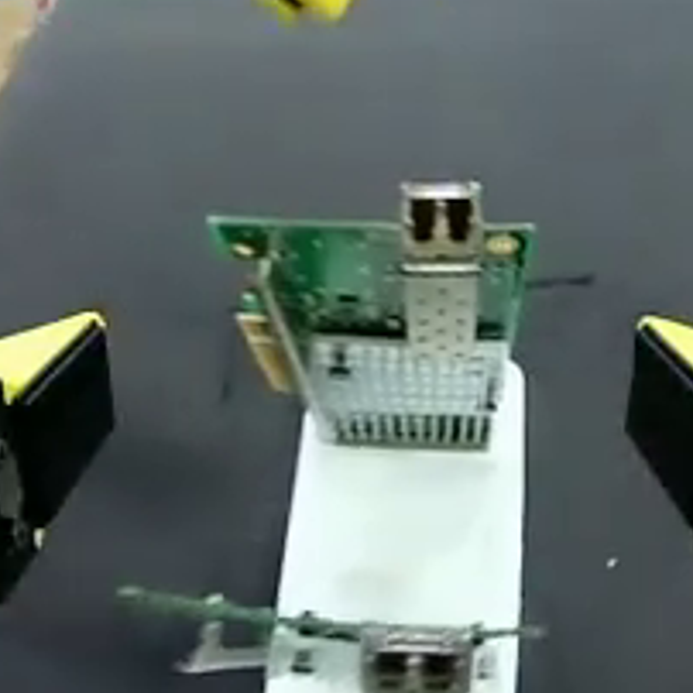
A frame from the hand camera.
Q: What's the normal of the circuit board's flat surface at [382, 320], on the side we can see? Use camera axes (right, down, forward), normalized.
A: x=-0.11, y=0.88, z=-0.47
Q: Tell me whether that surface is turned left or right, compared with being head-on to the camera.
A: left
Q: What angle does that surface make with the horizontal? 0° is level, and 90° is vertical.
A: 85°
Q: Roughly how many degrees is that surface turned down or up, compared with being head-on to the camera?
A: down by 59°
